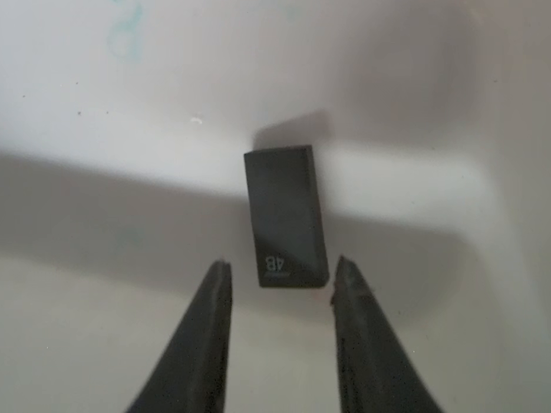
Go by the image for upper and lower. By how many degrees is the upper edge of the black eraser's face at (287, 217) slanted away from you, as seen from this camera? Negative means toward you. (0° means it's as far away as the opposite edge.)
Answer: -11
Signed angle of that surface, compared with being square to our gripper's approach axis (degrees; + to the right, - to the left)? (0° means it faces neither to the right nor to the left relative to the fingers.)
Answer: -9
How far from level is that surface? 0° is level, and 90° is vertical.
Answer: 7°
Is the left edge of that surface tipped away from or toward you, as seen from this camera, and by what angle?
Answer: 7° away
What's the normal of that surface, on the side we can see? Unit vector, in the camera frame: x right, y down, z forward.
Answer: [-0.14, 0.17, -0.97]
